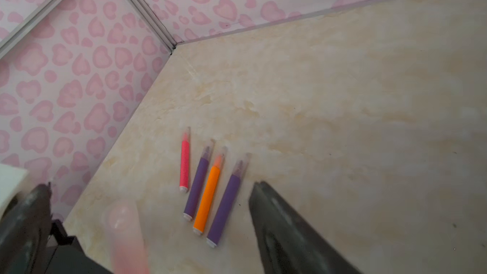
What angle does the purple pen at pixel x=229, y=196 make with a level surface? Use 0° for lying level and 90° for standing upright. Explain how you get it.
Ends: upper x=245, y=152; lower x=210, y=246
Axis, lower to upper (right, down, forward): x=0.37, y=-0.82, z=0.43
Up: x=-0.44, y=-0.53, z=-0.73
Result: 2 degrees.
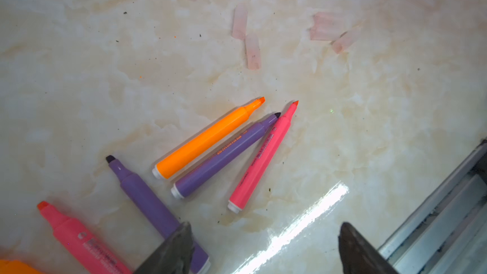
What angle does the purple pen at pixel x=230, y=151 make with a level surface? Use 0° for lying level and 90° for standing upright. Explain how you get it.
Ends: left x=173, y=195; right x=280, y=112
Axis, right to left (right, down, forward): x=-0.80, y=0.57, z=-0.19
Up: x=0.08, y=-0.20, z=-0.98
Result: 1 degree.
